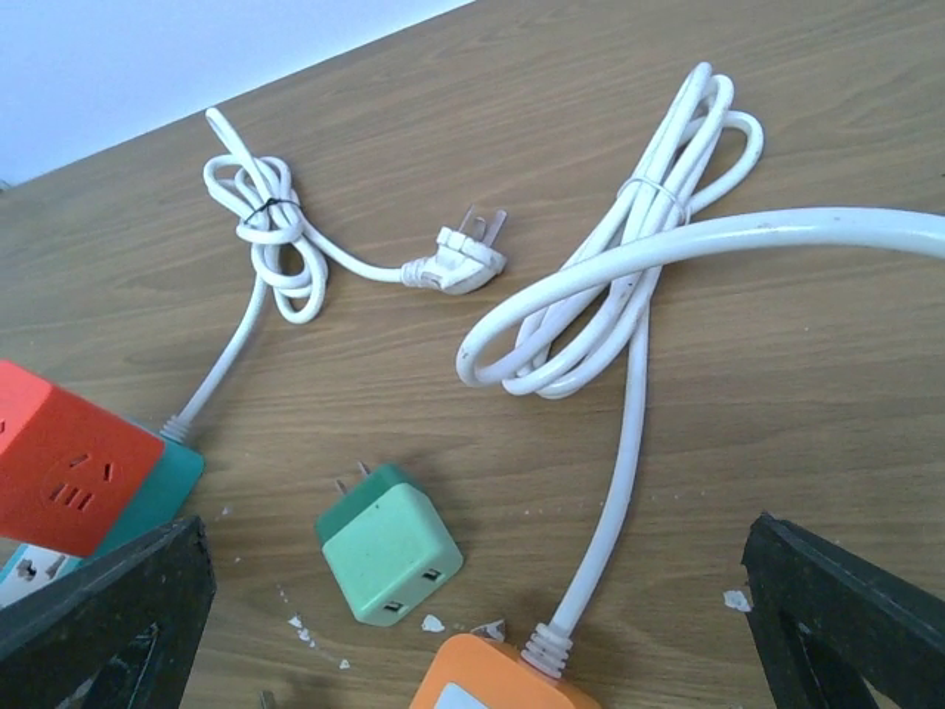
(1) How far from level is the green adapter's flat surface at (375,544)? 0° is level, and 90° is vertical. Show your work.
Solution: Normal (right, down, forward): (-0.38, -0.48, -0.79)
Up: (-0.40, -0.50, -0.77)
Result: 2°
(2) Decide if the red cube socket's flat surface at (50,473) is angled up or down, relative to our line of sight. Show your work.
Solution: Normal (right, down, forward): (0.81, 0.19, -0.56)
Result: Down
